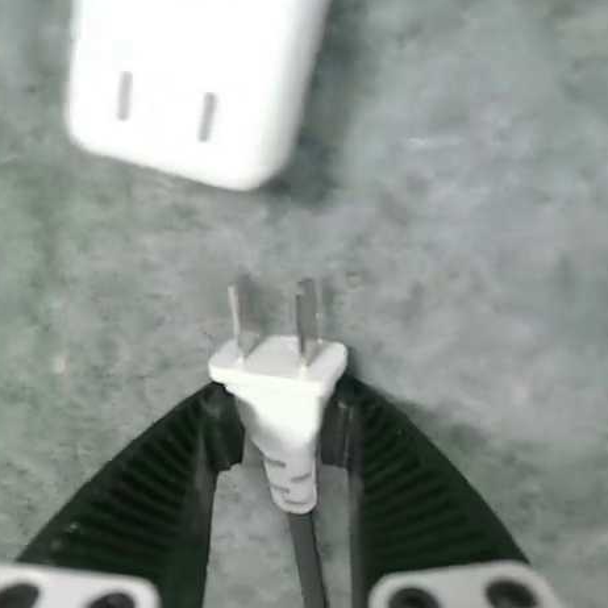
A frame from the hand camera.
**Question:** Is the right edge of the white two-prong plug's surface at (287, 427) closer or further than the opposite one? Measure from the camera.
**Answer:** closer

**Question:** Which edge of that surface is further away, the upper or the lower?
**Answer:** lower

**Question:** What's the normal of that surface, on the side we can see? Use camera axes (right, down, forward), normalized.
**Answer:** x=-0.16, y=0.47, z=-0.87

